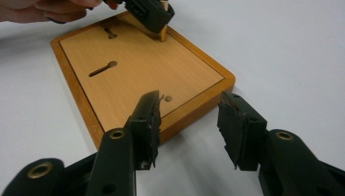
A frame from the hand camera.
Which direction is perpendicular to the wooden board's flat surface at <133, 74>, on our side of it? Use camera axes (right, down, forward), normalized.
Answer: x=-0.06, y=-0.60, z=-0.80
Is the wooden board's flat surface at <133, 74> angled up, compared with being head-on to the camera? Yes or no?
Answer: yes
